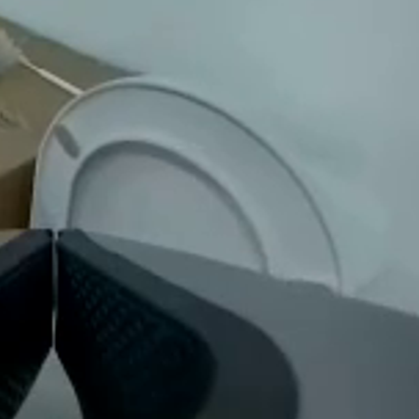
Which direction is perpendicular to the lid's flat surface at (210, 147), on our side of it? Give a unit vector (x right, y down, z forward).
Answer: [-0.48, 0.38, -0.79]
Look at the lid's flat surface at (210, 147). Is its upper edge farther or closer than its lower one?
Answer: Closer
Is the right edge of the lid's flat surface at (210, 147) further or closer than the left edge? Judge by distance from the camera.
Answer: Closer
